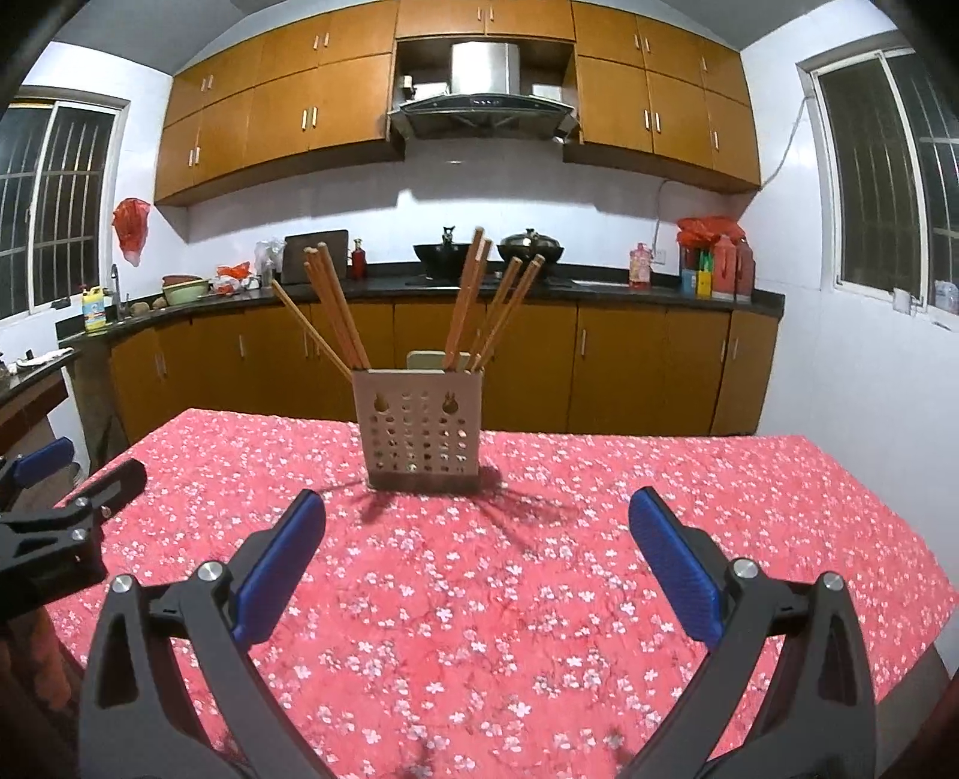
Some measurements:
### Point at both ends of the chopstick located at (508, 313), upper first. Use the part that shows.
(540, 255) and (476, 371)

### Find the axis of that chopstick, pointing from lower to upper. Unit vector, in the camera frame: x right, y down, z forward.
x=0.41, y=-0.70, z=-0.58

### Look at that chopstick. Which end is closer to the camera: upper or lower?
upper

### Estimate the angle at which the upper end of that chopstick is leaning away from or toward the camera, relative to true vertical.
18° toward

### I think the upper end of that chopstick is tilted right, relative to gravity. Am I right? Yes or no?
yes

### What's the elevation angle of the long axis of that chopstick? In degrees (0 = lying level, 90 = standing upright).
60°

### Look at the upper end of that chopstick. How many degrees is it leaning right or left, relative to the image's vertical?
29° right

